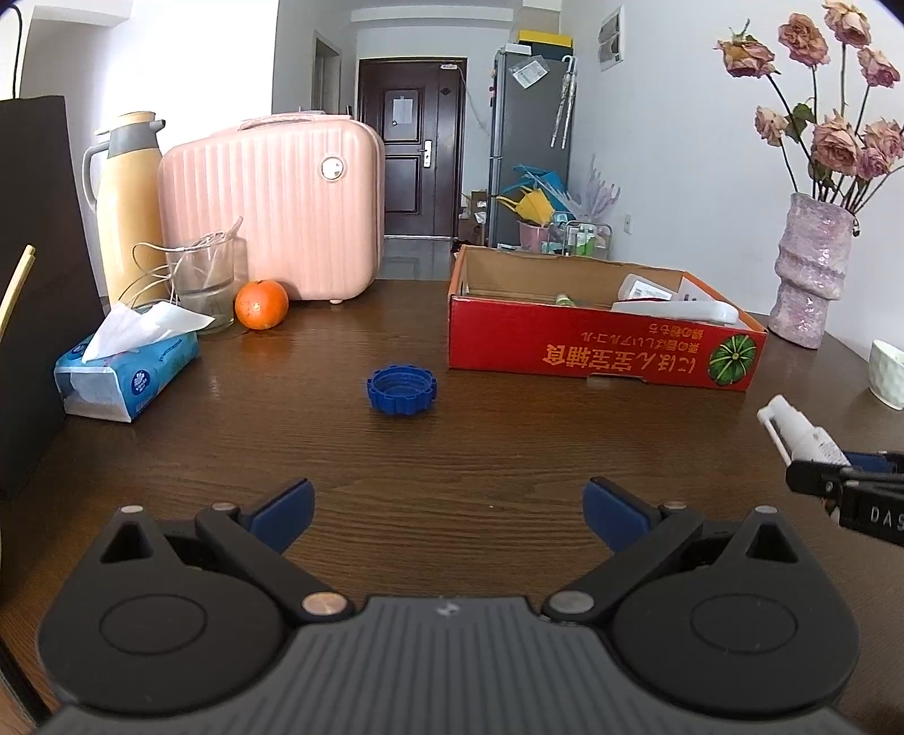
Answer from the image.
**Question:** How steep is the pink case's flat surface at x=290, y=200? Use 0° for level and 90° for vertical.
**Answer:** 89°

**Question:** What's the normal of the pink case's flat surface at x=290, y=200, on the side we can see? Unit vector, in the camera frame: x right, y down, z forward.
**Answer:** x=0.05, y=0.48, z=-0.88

